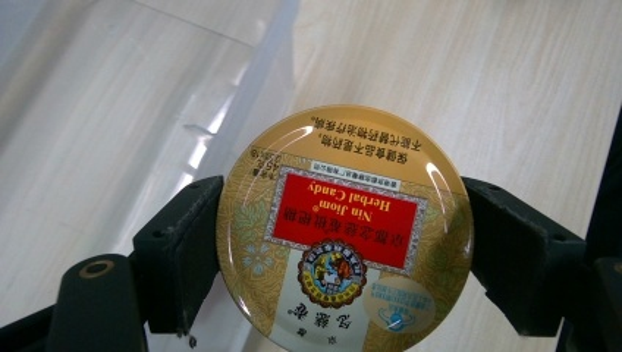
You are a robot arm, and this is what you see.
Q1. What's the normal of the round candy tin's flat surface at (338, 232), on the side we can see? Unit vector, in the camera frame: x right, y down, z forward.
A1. (-0.02, -0.08, -1.00)

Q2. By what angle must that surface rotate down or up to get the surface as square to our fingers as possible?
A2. turn it down by 22 degrees

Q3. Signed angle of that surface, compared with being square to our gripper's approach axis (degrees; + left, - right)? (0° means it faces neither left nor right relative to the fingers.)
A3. 1

